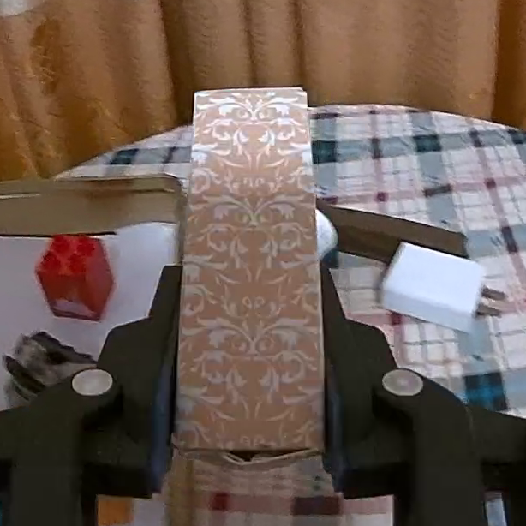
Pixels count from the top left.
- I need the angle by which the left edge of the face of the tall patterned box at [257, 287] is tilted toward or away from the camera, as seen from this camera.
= 1 degree toward
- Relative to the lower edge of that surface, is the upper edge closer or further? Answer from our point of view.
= further
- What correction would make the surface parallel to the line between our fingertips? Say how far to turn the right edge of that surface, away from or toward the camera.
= turn it 1 degree away from the camera
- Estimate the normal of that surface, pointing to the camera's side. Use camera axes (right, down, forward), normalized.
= [0.03, -0.35, -0.93]
